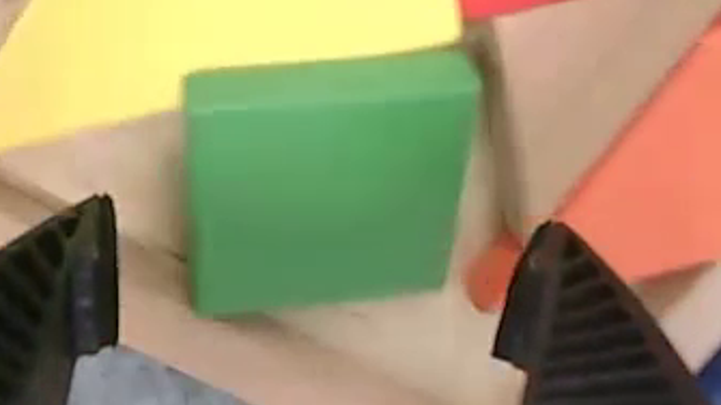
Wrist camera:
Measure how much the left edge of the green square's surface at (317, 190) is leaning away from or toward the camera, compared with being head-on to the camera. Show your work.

Normal (right, down, forward): [0.23, 0.55, -0.80]
Result: toward by 13°

